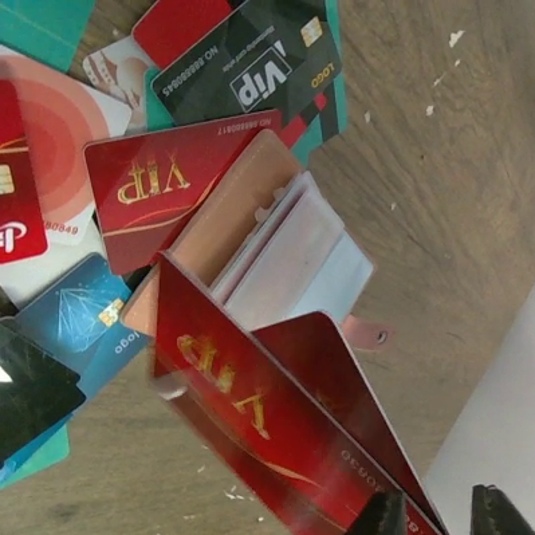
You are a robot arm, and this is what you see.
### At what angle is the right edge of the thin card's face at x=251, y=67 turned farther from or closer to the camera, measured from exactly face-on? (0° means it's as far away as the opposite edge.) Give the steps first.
Normal (right, down, forward): (0.66, 0.40, -0.64)
Result: 41° farther from the camera

